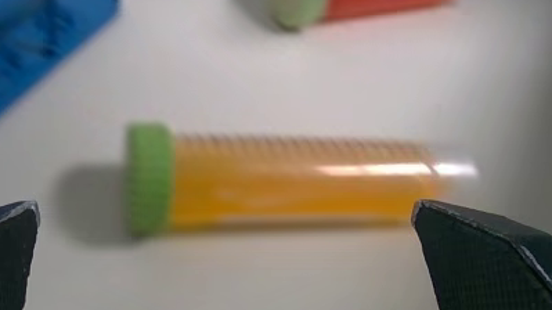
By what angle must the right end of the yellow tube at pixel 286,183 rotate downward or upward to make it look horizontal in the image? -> Turn it 1° down
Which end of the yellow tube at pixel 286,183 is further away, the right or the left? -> Right
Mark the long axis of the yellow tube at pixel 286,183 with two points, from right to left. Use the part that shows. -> 466,180 and 123,185
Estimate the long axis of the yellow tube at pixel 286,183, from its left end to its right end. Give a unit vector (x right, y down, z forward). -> [0.93, 0.00, 0.38]
